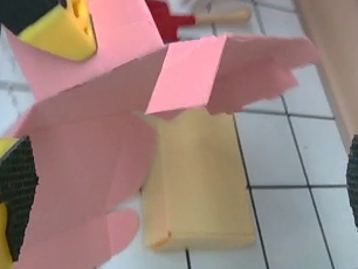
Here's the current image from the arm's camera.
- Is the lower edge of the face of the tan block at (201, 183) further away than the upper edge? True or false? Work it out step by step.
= Normal (right, down, forward): (0.50, -0.37, -0.79)
Result: False.
